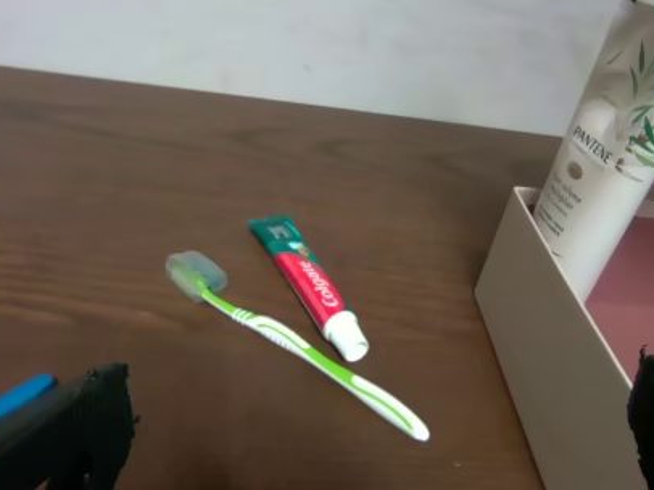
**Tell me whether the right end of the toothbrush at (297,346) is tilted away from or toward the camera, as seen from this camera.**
toward

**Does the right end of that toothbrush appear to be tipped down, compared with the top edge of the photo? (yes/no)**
yes

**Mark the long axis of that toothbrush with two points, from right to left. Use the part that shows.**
(431,432) and (165,261)

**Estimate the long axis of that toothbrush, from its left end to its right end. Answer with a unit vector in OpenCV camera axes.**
[0.81, 0.44, -0.39]

